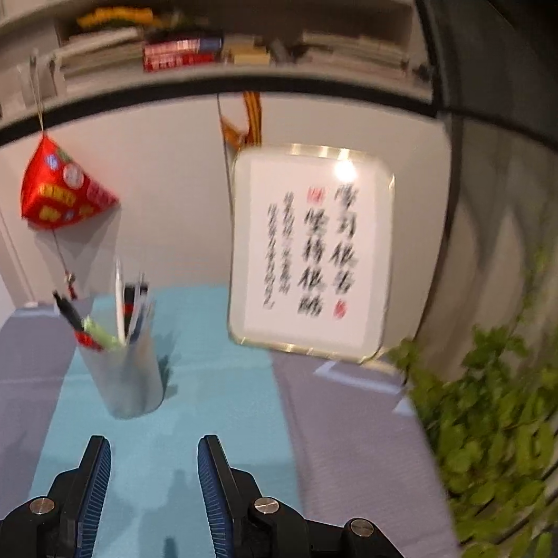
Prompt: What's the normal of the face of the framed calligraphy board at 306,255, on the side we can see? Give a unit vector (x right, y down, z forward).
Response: (-0.09, 0.05, -1.00)

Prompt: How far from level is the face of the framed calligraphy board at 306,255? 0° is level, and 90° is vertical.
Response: 65°

